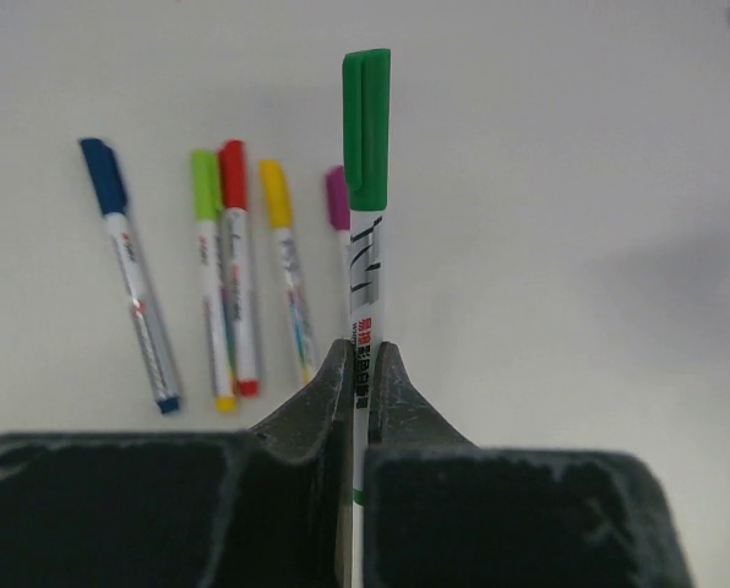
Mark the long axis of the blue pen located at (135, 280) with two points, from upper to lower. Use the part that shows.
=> (95, 137) and (173, 411)
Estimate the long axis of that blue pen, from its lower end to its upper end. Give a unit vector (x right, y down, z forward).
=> [-0.31, -0.94, 0.10]
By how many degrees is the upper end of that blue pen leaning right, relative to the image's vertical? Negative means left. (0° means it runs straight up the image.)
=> -16
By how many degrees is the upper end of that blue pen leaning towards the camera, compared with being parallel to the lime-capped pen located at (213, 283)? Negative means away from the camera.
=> 1
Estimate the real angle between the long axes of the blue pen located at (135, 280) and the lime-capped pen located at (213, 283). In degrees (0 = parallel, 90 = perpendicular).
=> 12°
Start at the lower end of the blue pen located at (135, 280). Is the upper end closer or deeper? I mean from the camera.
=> Deeper
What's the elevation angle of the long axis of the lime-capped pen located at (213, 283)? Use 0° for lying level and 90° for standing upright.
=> 0°
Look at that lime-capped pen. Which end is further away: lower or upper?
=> The upper end
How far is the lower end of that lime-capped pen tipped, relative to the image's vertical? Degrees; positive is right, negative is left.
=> 4
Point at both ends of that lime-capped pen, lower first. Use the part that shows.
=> (223, 412) and (203, 150)
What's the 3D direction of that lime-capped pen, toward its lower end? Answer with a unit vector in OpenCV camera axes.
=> [0.13, 0.97, -0.21]
